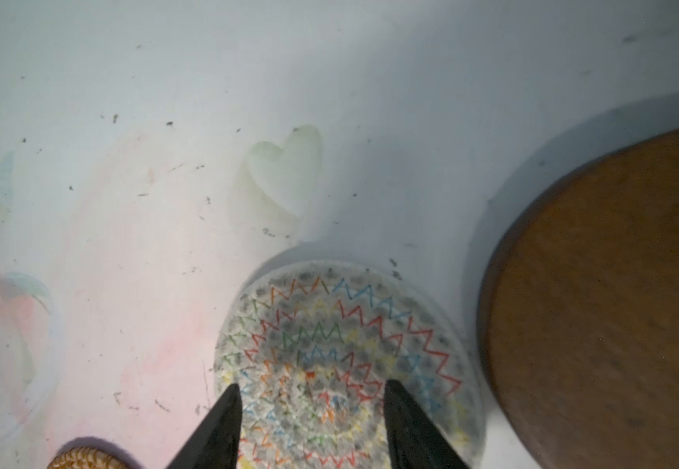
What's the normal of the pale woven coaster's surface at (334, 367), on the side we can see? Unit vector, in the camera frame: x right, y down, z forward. (-0.21, 0.05, -0.98)
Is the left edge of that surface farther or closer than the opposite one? farther
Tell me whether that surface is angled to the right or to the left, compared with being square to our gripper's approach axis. to the left
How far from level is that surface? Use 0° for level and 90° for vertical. 3 degrees
